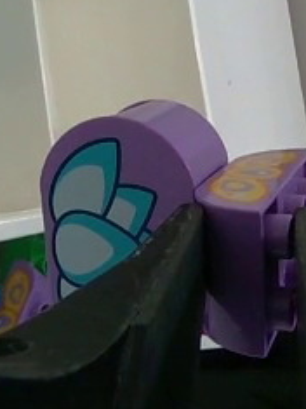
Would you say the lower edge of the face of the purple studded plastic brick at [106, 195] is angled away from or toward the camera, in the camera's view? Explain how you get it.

Normal (right, down, forward): [-0.43, 0.17, -0.89]
Result: away

